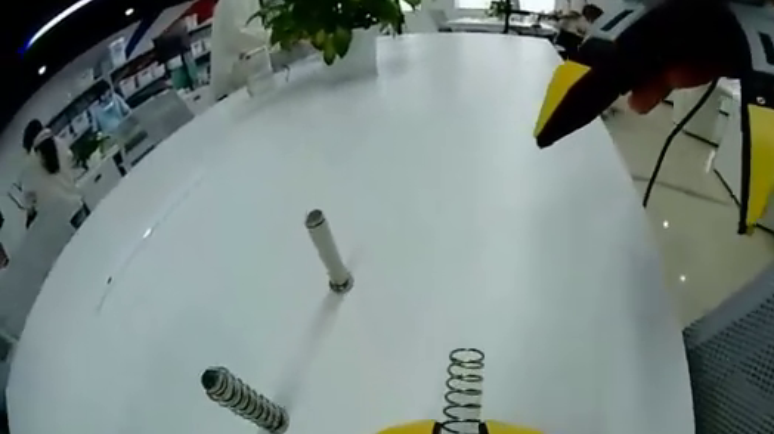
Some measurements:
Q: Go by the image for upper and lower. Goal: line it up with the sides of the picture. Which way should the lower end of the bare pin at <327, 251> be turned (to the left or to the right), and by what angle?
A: Turn it 23° to the left
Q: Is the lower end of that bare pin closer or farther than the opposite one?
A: Farther
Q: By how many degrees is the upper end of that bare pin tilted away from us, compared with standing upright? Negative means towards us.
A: -1
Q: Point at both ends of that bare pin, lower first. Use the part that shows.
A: <345, 291> and <311, 210>
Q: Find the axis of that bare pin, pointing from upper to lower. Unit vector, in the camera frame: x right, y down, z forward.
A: [0.16, 0.76, 0.62]
